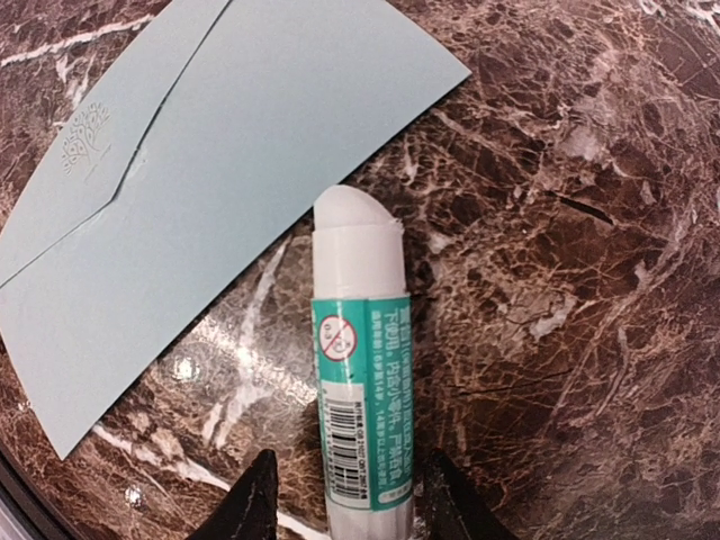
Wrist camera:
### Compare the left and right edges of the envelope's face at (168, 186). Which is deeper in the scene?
The left edge.

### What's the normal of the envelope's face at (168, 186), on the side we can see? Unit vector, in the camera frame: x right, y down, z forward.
x=-0.17, y=-0.01, z=-0.98

